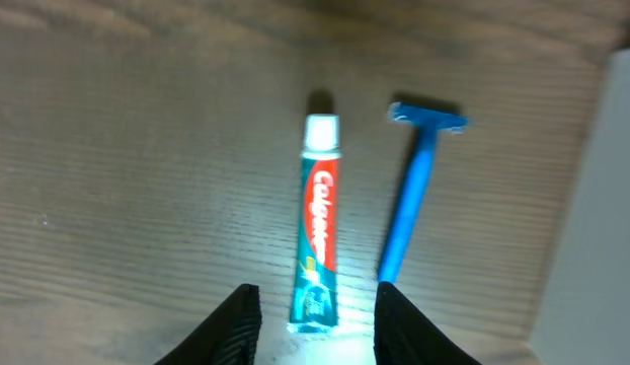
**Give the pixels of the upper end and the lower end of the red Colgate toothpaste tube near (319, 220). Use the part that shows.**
(324, 114) and (313, 333)

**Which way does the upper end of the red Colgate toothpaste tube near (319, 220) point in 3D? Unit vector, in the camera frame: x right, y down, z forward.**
x=0.04, y=-0.96, z=-0.28

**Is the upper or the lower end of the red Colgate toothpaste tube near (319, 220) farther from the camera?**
the lower end

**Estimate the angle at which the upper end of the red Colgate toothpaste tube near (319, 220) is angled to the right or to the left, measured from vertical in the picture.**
to the right by 3 deg

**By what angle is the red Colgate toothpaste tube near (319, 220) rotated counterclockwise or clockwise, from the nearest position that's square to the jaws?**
clockwise by 2 deg

